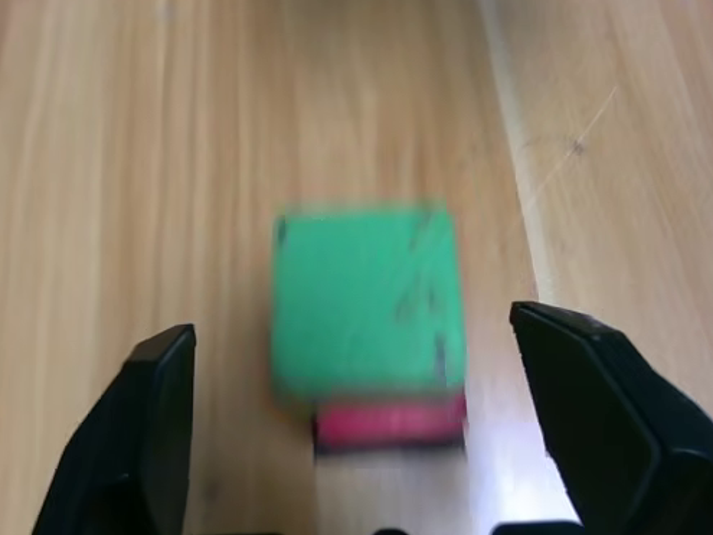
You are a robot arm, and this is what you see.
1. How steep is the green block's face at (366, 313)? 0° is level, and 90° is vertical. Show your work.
Normal (right, down, forward): x=-0.01, y=-0.38, z=-0.92
Up: x=0.00, y=-0.42, z=-0.91
Result: 3 degrees
